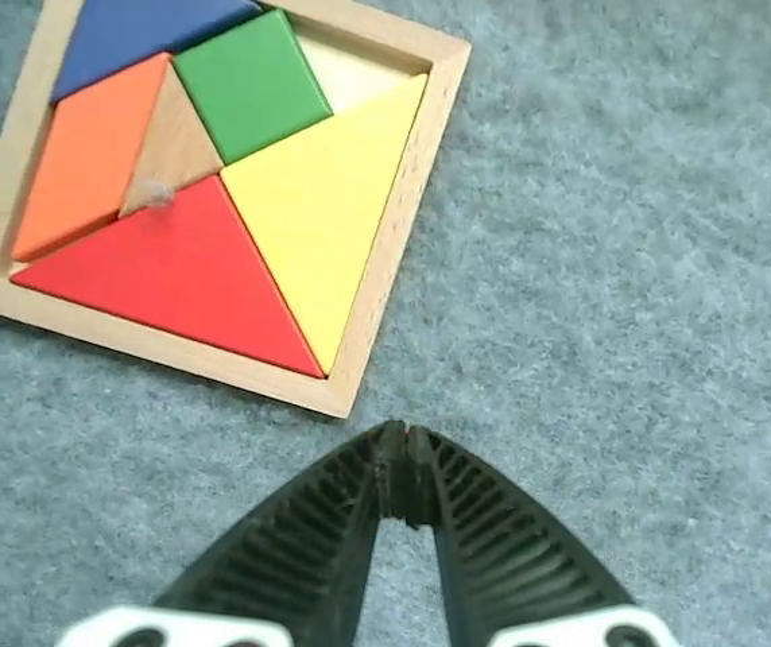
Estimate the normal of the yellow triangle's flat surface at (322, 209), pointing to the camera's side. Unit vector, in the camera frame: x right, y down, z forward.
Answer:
[0.00, 0.04, -1.00]
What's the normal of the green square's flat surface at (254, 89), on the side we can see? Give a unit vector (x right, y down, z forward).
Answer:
[-0.02, 0.03, -1.00]
